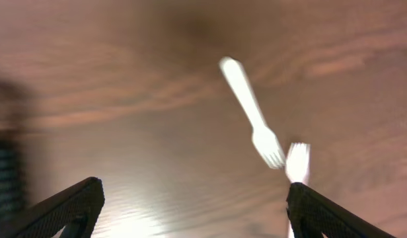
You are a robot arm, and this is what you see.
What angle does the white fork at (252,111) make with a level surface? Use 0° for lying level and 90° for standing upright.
0 deg
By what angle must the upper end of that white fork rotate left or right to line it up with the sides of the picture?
turn it 24 deg right
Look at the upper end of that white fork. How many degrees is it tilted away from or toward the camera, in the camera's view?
4 deg toward
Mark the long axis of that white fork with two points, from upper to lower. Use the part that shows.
(228,55) and (277,168)
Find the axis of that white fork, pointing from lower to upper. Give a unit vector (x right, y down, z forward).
x=-0.40, y=-0.92, z=-0.01
